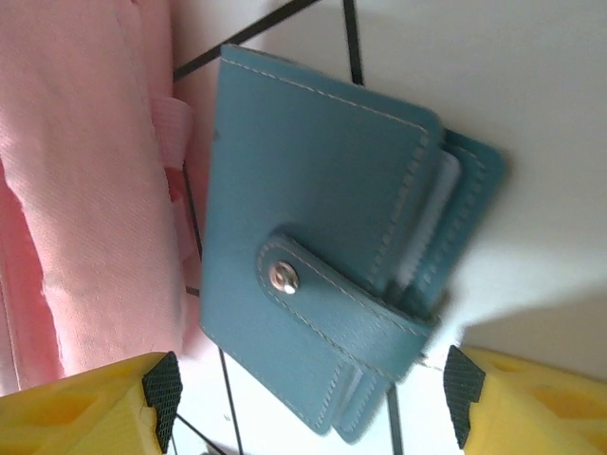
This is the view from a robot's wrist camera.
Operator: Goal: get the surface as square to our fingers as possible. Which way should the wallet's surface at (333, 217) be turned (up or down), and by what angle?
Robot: Turn it down by 8 deg
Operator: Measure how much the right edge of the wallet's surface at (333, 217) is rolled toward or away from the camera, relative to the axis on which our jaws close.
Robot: Toward by 40 deg
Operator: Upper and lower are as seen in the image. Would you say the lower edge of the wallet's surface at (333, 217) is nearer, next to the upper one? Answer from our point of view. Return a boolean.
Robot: False
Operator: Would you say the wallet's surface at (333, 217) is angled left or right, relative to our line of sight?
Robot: Left
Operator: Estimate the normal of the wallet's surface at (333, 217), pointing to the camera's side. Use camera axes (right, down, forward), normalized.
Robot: (-0.65, 0.25, -0.72)
